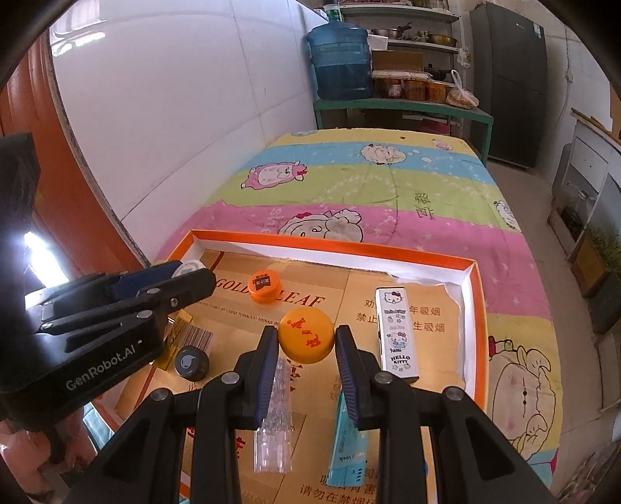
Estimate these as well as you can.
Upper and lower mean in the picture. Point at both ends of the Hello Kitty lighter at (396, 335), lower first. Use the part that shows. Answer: (401, 384) and (387, 285)
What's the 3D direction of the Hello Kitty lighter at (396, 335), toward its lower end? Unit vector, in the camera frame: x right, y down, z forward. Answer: [-0.05, 0.68, -0.73]
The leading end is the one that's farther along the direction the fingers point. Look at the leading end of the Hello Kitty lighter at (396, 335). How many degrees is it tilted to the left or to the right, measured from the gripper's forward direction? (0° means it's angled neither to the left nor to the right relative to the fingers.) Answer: right by 4°
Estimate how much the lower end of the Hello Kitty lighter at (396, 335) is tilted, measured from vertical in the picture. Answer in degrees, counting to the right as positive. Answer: 8
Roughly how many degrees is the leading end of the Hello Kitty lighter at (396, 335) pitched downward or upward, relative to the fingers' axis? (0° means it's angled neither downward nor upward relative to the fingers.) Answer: up by 33°
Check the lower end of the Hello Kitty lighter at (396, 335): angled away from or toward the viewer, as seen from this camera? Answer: toward
